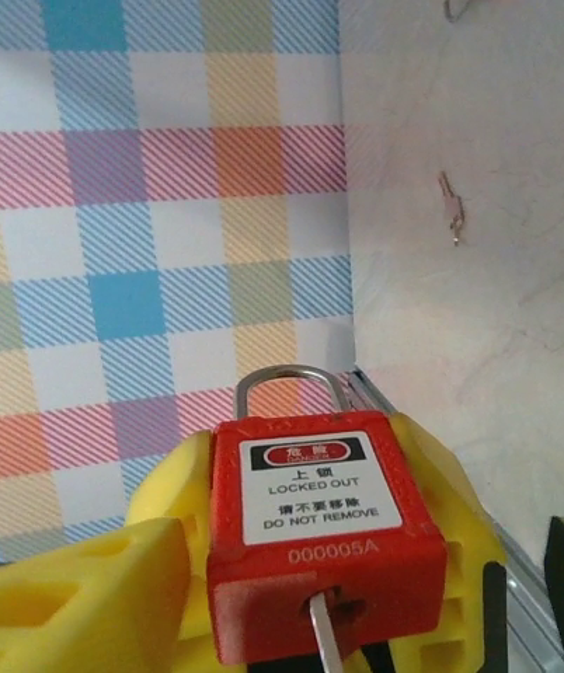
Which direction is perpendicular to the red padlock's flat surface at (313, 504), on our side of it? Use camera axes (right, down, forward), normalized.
x=-0.04, y=-0.92, z=-0.40
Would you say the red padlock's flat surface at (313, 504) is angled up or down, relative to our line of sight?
Up
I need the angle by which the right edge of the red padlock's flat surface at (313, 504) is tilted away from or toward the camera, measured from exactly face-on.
Toward the camera by 2°
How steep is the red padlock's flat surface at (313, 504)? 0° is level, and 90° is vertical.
89°
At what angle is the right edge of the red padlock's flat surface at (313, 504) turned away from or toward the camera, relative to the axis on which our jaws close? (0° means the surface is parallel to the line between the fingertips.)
Away from the camera by 2°
